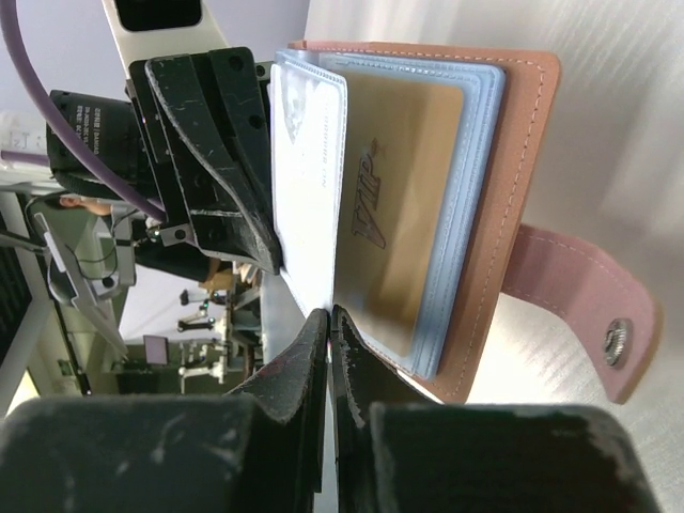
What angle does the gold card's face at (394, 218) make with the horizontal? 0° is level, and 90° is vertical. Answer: 23 deg.
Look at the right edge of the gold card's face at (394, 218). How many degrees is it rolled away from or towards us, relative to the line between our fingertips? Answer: Towards by 53 deg.
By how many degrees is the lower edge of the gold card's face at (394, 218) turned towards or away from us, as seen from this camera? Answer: Away by 6 deg.
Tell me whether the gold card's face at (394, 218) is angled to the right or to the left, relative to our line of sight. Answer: Left.
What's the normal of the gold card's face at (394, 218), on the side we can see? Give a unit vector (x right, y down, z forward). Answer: (-0.79, 0.13, -0.60)
